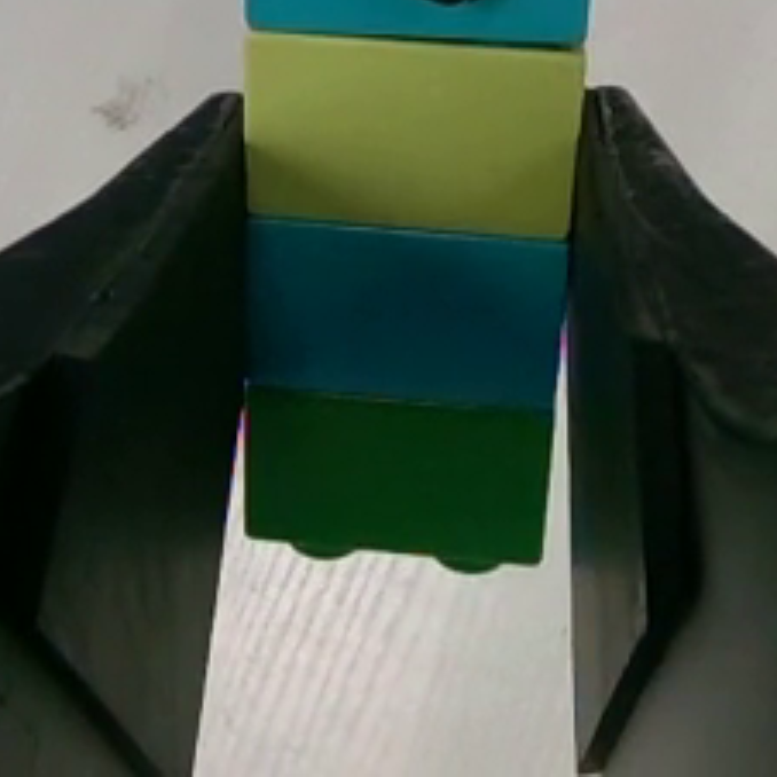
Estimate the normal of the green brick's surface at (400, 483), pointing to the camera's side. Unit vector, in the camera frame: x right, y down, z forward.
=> [-0.12, 0.60, -0.79]
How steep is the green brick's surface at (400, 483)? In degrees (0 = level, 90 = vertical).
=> 32°
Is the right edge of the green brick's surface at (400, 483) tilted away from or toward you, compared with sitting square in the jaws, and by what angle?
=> 5° toward me
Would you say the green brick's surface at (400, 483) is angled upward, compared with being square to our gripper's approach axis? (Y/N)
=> Y
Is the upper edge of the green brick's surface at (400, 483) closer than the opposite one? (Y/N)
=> Y
